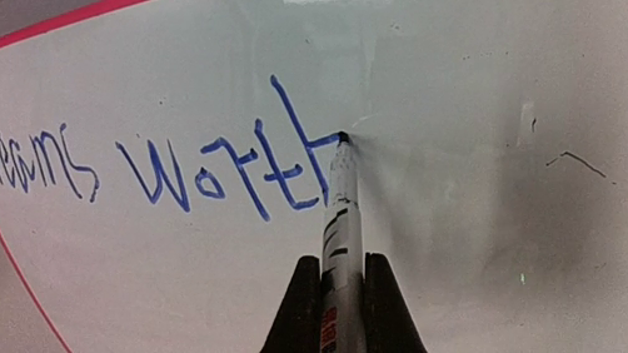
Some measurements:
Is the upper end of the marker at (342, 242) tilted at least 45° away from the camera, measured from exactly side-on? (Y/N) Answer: Y
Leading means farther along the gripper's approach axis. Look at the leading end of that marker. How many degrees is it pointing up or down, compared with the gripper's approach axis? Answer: down by 12°
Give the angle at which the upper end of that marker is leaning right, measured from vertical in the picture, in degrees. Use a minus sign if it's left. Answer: 1
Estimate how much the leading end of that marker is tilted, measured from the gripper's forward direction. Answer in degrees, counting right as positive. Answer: 0
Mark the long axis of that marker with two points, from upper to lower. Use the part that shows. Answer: (343, 132) and (341, 352)
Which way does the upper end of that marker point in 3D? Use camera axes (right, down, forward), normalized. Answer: x=0.07, y=-0.51, z=0.86
